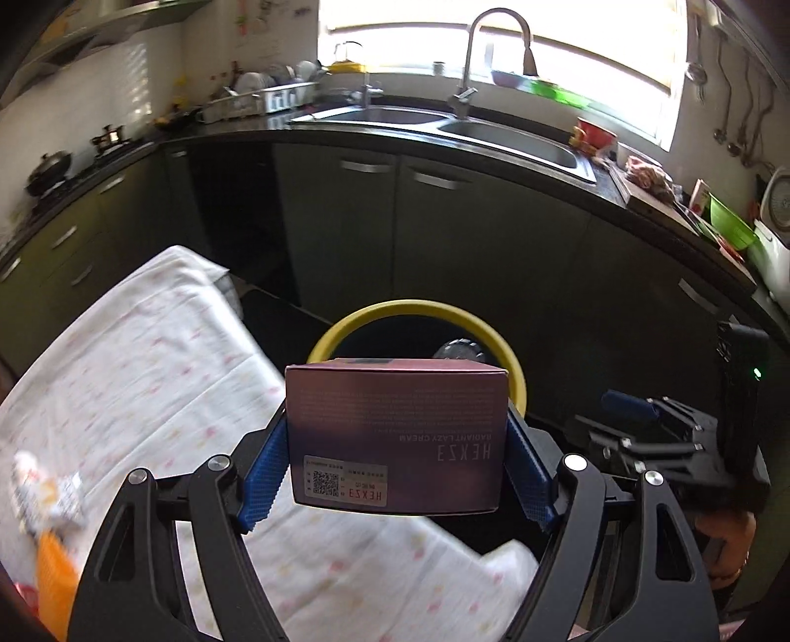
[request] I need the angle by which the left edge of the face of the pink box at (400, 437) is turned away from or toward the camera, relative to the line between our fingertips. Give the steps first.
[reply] Normal (right, down, forward): (-0.06, -0.08, -0.99)
Line between the fingertips: (1.00, 0.01, 0.02)
Result: 5° away.
